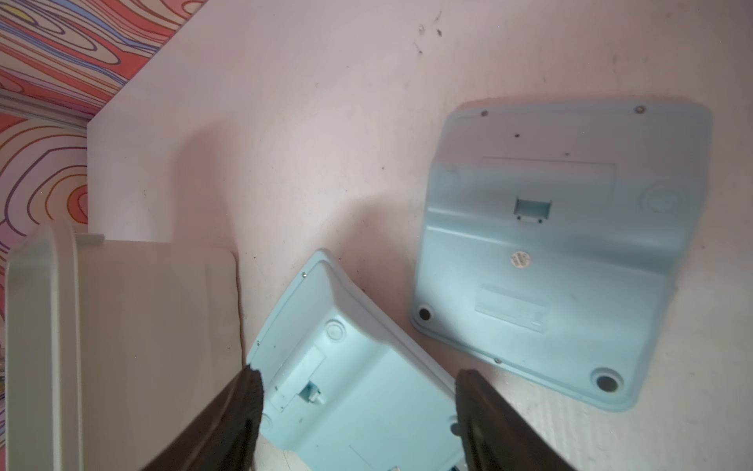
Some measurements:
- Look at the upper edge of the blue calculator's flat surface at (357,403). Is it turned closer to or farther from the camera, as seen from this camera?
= closer
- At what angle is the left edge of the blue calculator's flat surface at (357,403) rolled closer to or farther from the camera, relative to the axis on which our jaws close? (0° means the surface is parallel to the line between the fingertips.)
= farther by 10°
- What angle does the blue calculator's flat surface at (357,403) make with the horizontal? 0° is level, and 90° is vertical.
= 26°
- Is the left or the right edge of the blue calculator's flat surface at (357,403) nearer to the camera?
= right
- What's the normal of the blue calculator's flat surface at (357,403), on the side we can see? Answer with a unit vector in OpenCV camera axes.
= [-0.13, 0.28, -0.95]
